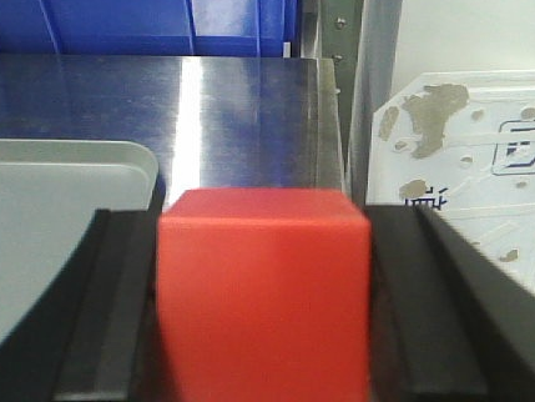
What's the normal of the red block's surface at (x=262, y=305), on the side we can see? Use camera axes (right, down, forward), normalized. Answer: (0.06, 0.31, -0.95)
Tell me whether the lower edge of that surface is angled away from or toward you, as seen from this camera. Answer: away from me
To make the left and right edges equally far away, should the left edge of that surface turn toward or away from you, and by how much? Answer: turn it 3 degrees away from me
